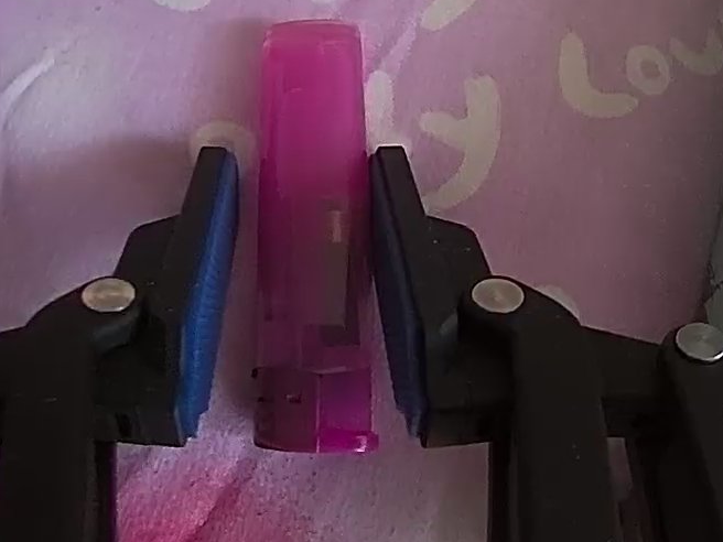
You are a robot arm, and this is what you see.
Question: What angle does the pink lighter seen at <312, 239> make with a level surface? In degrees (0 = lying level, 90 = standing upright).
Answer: 1°

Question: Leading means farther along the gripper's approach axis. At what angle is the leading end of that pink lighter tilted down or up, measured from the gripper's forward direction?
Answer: Up by 46°

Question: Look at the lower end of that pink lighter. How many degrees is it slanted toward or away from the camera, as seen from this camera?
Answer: Toward by 9°

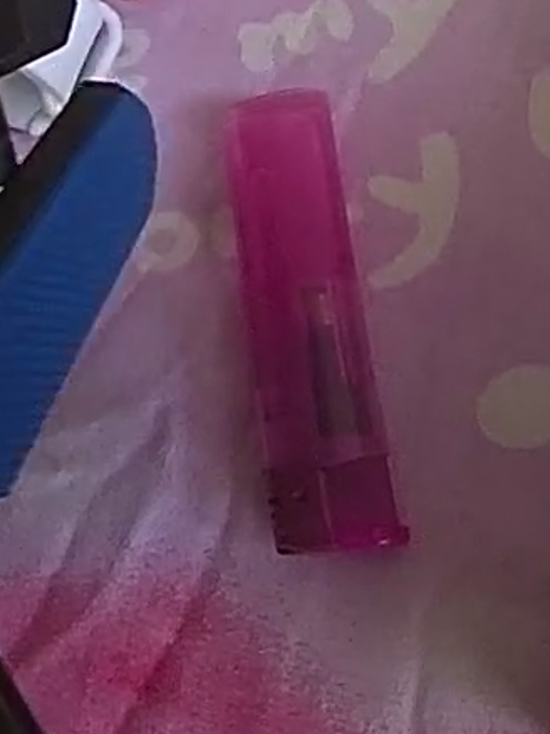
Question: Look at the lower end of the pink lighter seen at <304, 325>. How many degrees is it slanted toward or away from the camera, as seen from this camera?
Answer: Toward by 16°

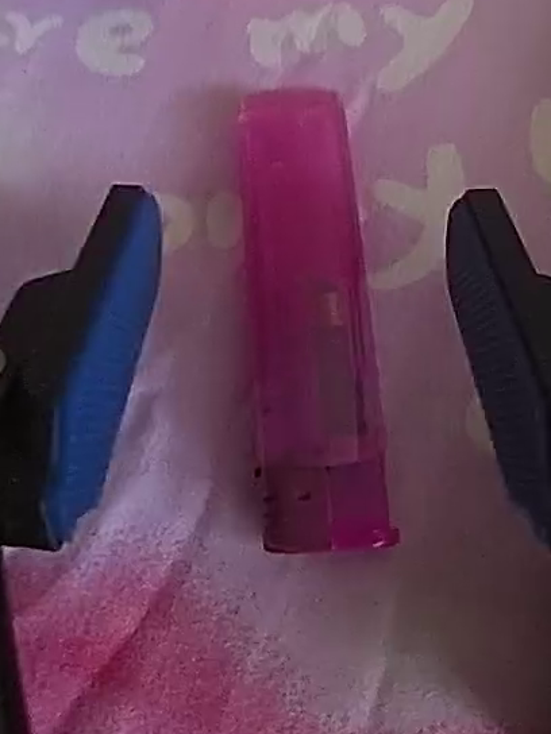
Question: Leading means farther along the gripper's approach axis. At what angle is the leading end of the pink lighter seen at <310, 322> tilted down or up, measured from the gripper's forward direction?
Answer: Up by 39°

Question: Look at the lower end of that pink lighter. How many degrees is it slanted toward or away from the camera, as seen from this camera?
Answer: Toward by 14°

